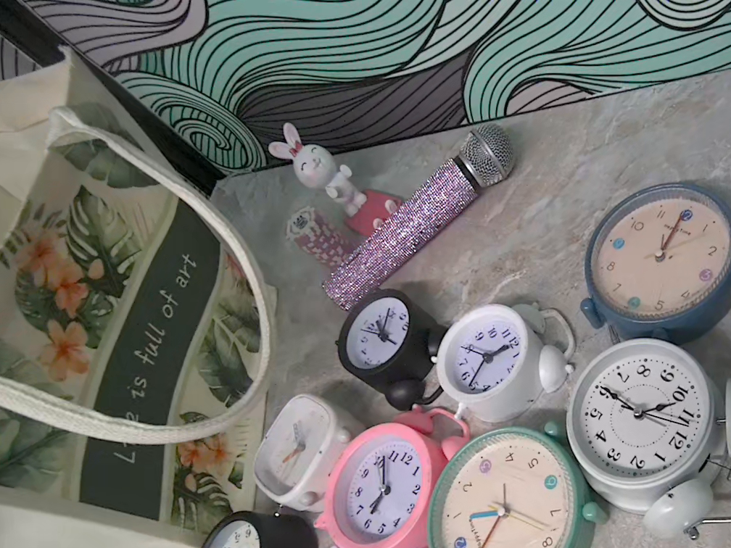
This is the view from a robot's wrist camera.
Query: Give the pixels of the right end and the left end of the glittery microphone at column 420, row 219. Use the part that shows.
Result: column 507, row 136 and column 333, row 301
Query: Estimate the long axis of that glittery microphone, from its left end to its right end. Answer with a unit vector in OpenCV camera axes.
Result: [0.71, -0.67, -0.23]
